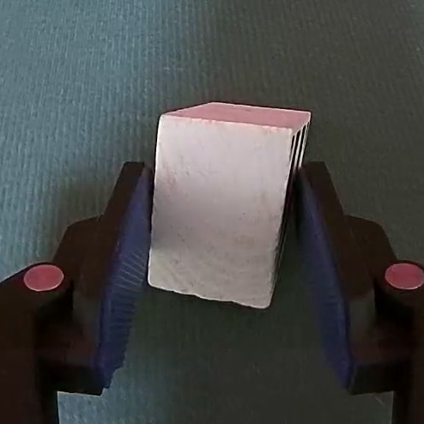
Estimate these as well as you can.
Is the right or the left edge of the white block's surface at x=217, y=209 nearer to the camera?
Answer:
right
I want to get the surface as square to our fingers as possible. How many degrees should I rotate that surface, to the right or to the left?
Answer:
turn it right by 16 degrees
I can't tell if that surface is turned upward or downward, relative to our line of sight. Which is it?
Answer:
down
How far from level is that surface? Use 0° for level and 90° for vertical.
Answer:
39 degrees
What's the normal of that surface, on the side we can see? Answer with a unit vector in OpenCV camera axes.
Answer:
(-0.27, 0.25, -0.93)
